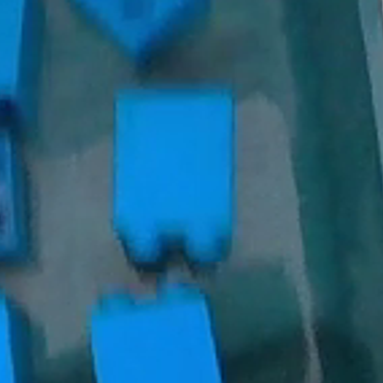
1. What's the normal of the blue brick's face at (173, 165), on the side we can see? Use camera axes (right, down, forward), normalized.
(-0.01, -0.22, -0.98)
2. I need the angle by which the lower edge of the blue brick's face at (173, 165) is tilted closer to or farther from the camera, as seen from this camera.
closer by 14 deg
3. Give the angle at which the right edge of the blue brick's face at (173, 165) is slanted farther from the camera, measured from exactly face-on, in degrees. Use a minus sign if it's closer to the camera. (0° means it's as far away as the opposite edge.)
-2
